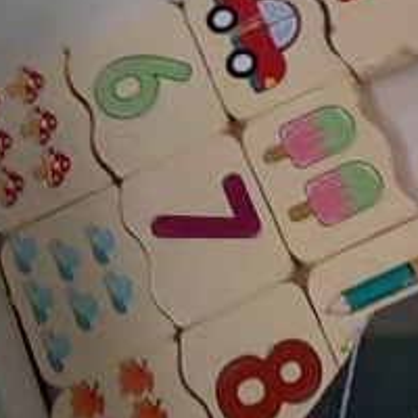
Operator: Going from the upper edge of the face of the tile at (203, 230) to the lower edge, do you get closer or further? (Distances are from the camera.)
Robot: Closer
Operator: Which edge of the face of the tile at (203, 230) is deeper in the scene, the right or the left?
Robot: The left edge
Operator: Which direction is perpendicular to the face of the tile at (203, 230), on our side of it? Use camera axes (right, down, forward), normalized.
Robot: x=-0.35, y=-0.29, z=-0.89
